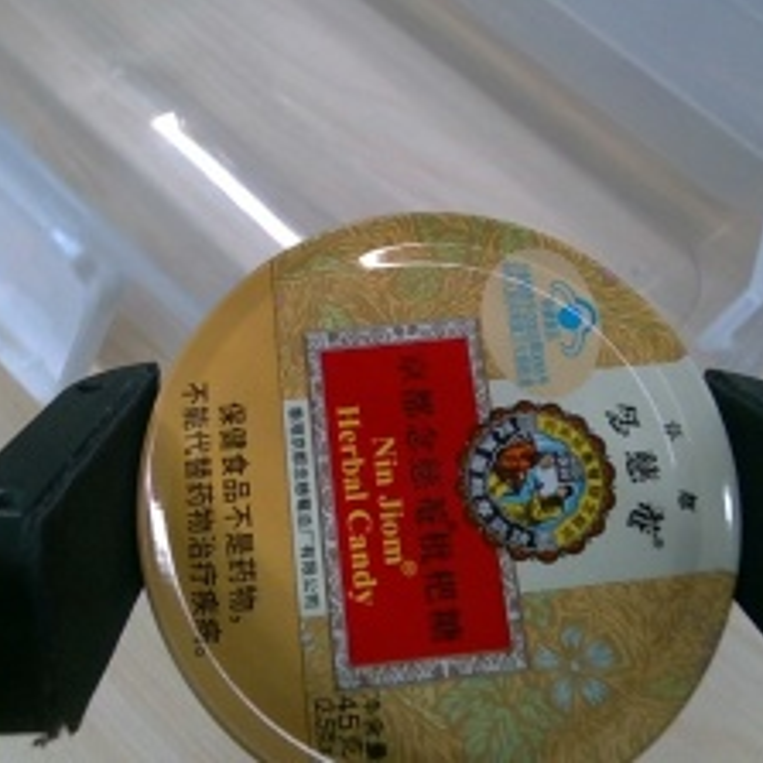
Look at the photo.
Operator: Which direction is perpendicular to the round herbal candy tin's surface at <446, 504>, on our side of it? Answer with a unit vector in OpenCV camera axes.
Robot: [0.04, -0.17, -0.99]
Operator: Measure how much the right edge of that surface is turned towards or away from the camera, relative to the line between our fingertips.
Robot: 0 degrees.
